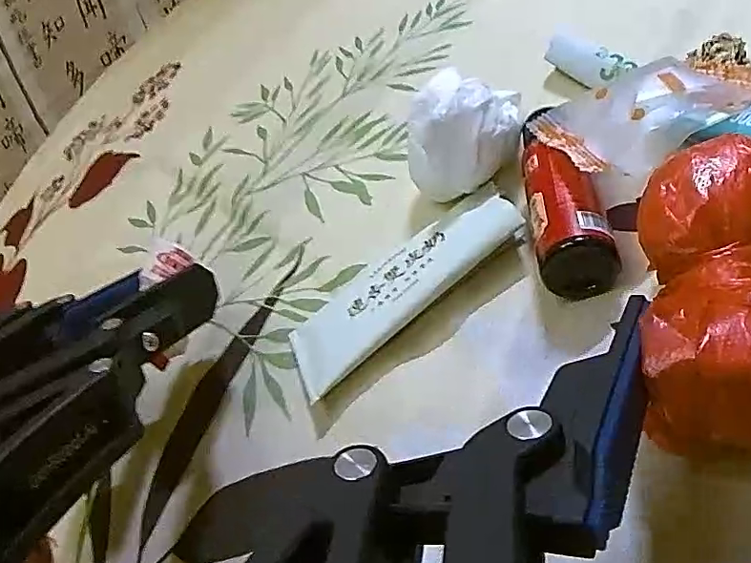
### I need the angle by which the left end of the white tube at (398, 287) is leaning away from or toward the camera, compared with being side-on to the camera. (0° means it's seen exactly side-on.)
7° away from the camera.

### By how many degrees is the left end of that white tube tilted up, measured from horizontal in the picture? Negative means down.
-38

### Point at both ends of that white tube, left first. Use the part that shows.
(289, 377) and (512, 200)

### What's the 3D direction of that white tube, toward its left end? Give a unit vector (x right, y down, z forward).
[-0.79, 0.59, 0.15]

